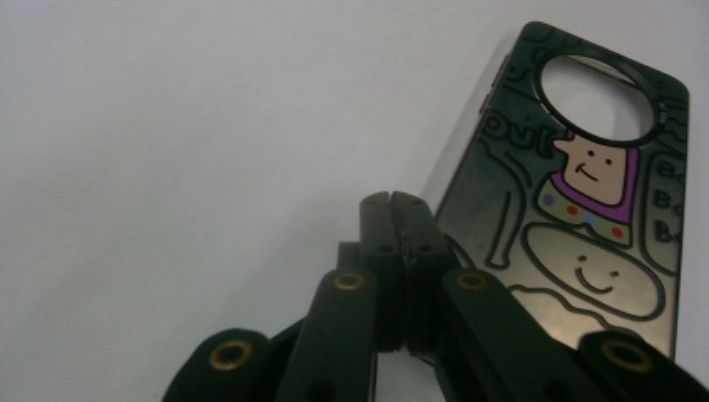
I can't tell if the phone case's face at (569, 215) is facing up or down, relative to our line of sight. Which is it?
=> Up
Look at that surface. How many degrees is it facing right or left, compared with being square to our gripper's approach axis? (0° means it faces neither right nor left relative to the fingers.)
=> Right by 7 degrees
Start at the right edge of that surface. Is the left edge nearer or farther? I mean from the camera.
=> Nearer
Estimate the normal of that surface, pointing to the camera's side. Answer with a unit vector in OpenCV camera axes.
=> [0.09, -0.44, -0.89]
